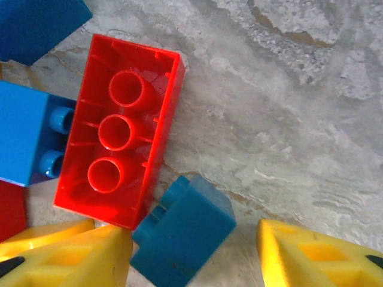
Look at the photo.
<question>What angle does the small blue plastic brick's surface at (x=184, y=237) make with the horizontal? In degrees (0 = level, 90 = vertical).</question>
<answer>4 degrees.</answer>
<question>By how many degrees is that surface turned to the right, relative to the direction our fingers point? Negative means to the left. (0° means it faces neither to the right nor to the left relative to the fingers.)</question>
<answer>-8</answer>
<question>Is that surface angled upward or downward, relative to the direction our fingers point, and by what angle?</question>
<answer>Up by 26 degrees.</answer>
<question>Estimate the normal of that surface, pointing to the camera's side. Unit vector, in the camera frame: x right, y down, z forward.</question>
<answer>[-0.14, -0.01, -0.99]</answer>
